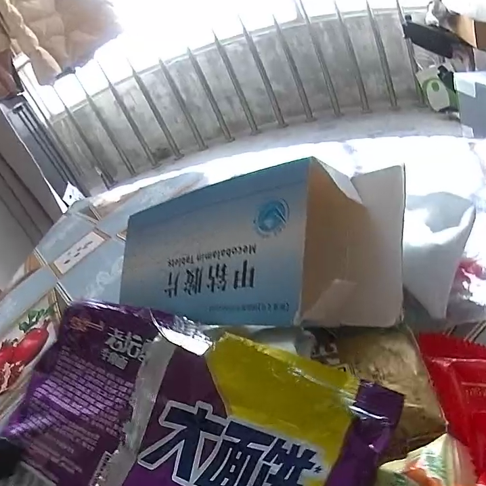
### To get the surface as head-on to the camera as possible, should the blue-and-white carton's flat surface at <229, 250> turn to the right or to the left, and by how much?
turn it 46 degrees right

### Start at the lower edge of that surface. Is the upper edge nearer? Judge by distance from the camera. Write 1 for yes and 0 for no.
0

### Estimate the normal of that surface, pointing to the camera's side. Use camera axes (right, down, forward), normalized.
(-0.67, -0.27, -0.69)

